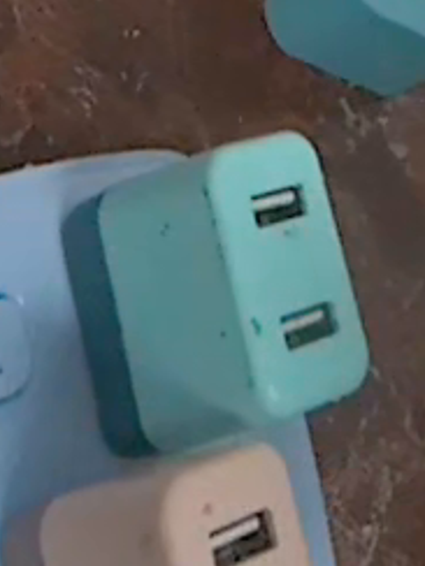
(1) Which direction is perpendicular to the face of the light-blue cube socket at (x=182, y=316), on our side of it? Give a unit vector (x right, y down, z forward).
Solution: x=-0.71, y=0.23, z=-0.66
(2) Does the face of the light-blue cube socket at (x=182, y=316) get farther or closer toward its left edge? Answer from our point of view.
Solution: Farther.
